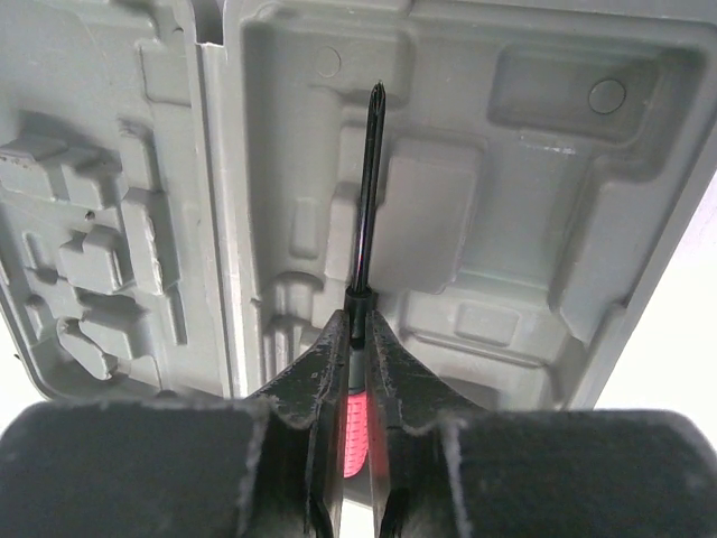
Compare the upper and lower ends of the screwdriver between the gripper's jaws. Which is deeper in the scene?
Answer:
lower
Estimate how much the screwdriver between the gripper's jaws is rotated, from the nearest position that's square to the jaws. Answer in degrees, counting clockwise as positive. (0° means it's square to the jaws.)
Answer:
3
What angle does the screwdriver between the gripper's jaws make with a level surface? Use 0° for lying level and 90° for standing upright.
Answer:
4 degrees
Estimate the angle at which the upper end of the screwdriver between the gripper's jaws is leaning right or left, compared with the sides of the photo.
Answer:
3 degrees right
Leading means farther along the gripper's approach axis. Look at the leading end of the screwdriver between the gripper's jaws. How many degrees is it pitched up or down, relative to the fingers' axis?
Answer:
63 degrees up
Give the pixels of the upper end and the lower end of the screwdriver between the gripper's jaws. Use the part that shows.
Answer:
column 374, row 82 and column 351, row 477
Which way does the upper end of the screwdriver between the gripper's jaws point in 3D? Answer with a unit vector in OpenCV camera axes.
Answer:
(0.05, -0.91, -0.41)
